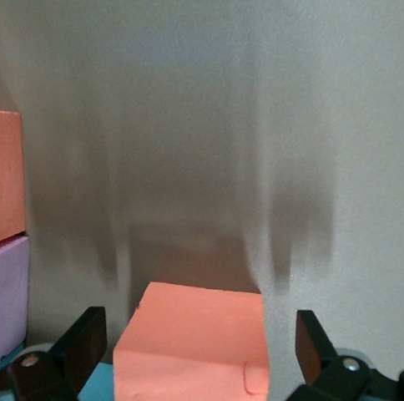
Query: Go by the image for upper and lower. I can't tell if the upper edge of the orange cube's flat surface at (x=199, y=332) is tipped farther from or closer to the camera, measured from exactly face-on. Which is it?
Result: farther from the camera
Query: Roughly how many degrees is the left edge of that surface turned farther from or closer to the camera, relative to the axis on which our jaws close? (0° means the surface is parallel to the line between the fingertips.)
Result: 6 degrees closer to the camera
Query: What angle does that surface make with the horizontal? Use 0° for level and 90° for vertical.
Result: 89 degrees
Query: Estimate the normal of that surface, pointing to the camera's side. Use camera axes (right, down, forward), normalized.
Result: [0.07, -0.98, -0.17]
